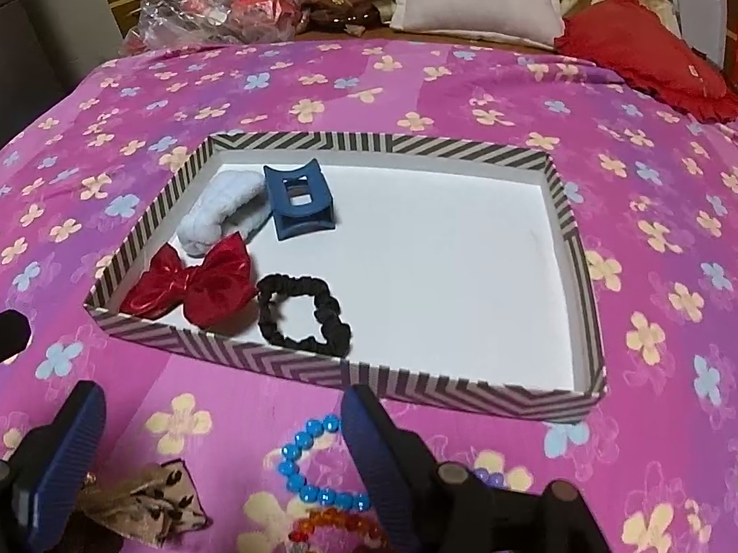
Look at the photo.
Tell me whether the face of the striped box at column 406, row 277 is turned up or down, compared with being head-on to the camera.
Up.

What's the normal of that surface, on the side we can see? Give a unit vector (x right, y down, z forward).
(-0.01, -0.66, -0.75)

